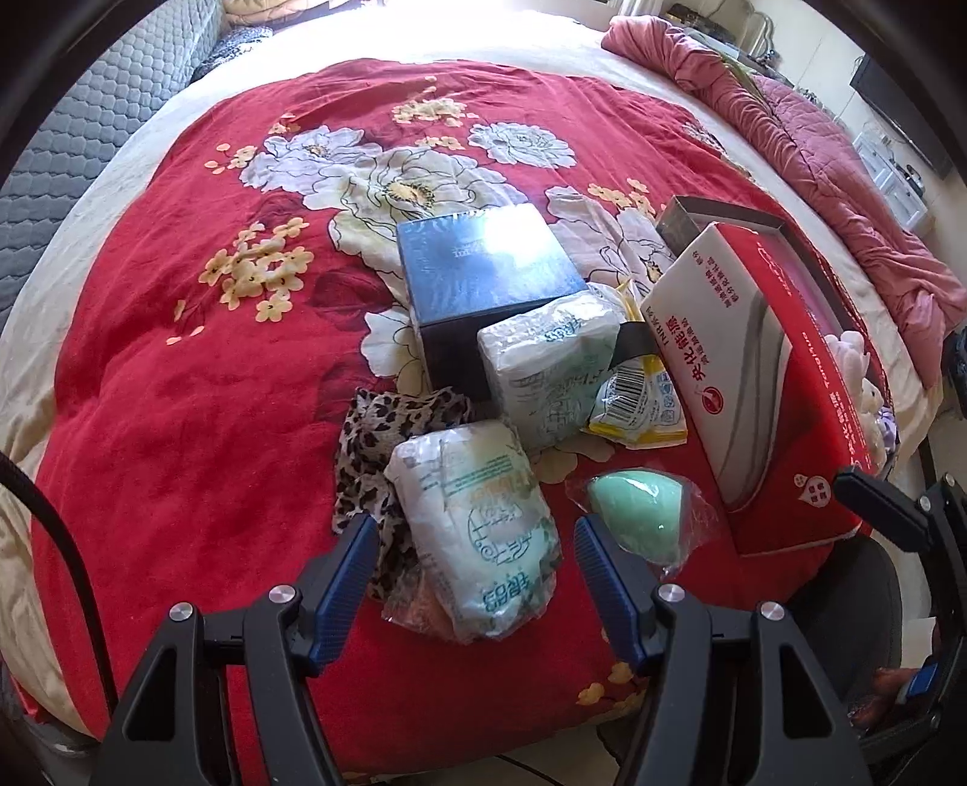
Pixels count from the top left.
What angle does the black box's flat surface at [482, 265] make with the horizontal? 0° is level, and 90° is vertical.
7 degrees.
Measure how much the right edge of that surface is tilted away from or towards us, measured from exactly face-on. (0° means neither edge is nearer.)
Away by 1 degree.
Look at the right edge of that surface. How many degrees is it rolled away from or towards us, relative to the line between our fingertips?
0 degrees.
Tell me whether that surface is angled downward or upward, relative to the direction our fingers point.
Up.
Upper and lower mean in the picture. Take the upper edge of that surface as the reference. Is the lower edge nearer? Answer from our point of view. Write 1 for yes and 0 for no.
1
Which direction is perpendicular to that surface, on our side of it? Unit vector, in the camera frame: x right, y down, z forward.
[0.02, -0.48, -0.88]
